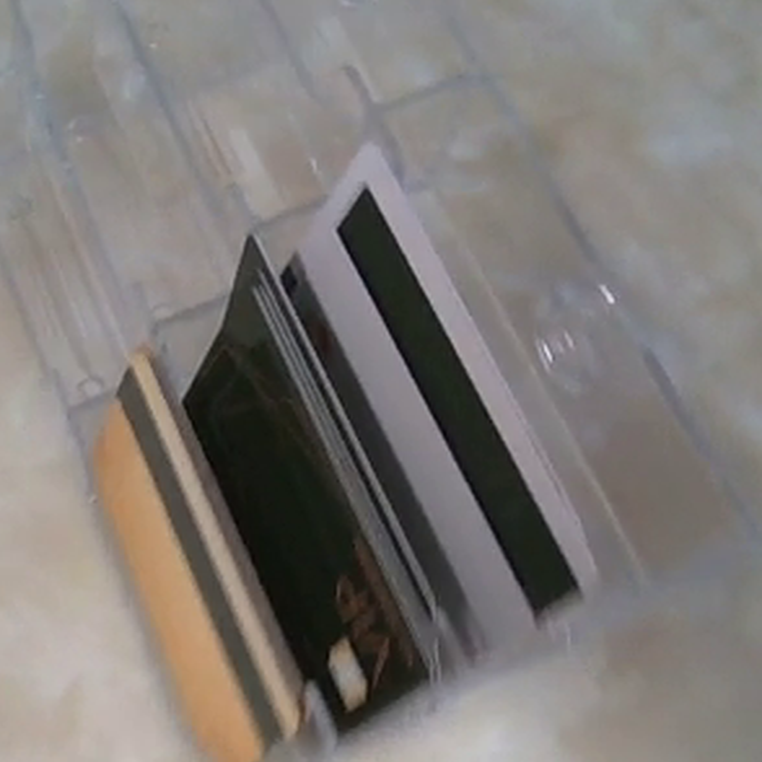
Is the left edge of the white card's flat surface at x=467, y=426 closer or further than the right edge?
further

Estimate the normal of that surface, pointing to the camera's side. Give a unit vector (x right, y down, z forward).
x=-0.71, y=-0.01, z=-0.71

